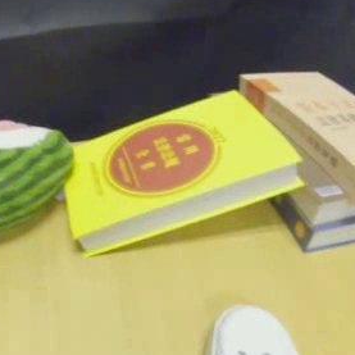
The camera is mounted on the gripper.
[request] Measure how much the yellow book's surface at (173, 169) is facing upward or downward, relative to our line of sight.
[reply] 46 degrees up.
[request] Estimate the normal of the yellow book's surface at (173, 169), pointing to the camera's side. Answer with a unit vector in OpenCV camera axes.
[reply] (-0.24, -0.68, -0.69)
